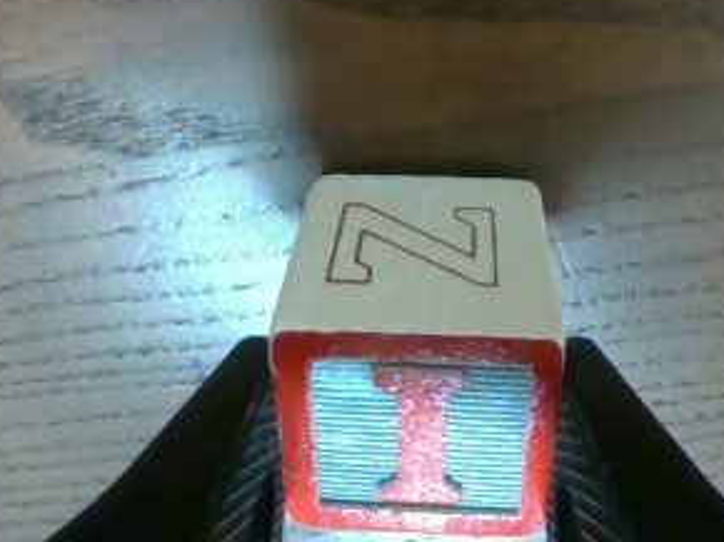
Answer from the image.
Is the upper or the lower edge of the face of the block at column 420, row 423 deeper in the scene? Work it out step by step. Normal (right, down, forward): (-0.10, 0.50, -0.86)
Result: the lower edge
